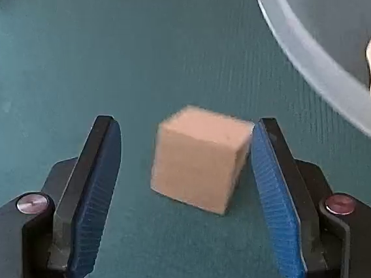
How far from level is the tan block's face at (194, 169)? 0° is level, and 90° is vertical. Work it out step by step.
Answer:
Normal (right, down, forward): x=-0.41, y=0.35, z=-0.84
Up: x=-0.17, y=-0.43, z=-0.89
Result: 48°
